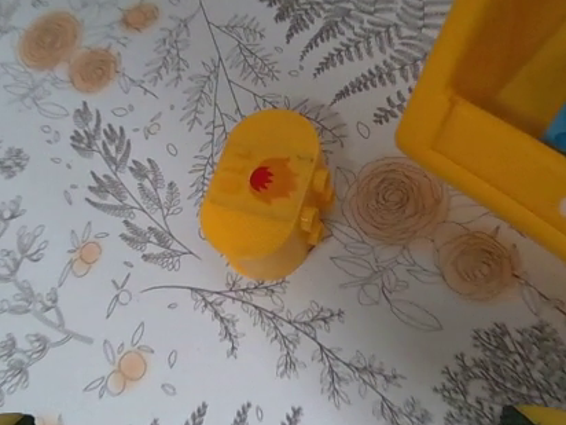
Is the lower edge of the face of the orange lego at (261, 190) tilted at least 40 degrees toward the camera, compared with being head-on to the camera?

No

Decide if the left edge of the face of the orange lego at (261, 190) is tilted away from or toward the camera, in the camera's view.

Away from the camera

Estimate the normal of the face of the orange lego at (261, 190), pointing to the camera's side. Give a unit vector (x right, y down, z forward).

x=-0.19, y=-0.37, z=-0.91

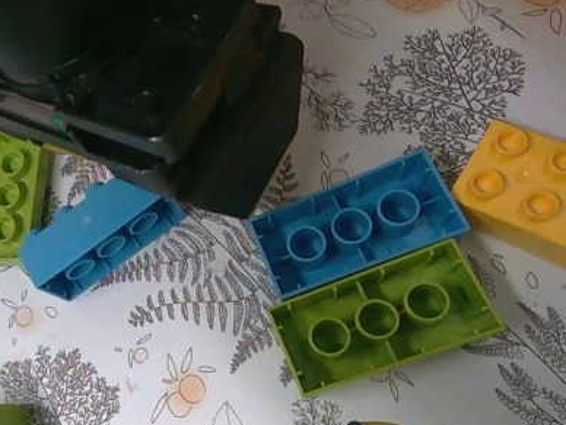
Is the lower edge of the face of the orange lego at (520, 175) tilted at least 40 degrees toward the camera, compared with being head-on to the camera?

No

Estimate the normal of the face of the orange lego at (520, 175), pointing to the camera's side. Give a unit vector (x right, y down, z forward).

x=-0.10, y=-0.29, z=-0.95

